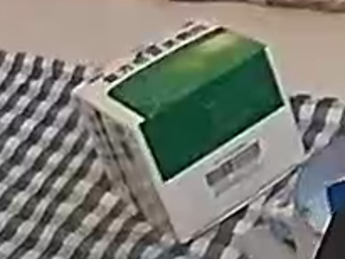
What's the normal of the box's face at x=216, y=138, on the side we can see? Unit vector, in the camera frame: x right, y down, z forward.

[0.47, 0.27, -0.84]

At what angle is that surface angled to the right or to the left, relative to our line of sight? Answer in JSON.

{"direction": "right", "degrees": 32}

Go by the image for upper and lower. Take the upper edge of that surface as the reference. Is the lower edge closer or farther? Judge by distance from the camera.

Farther.

